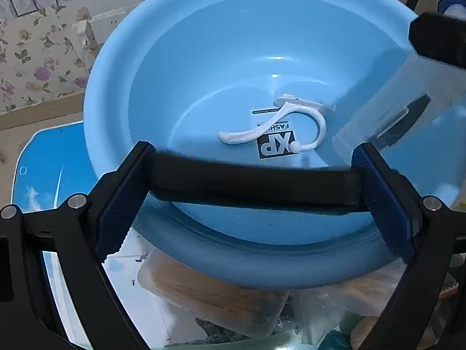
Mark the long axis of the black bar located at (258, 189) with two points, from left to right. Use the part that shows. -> (148, 172) and (369, 192)
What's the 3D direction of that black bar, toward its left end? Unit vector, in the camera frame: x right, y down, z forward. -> [-0.99, -0.11, 0.06]
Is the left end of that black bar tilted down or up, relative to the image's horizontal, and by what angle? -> 5° up.
